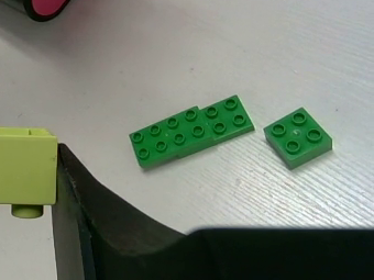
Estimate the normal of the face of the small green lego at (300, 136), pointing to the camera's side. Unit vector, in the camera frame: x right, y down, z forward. (-0.23, -0.34, -0.91)
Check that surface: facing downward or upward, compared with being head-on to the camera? Upward.
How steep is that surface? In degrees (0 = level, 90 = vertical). 1 degree.
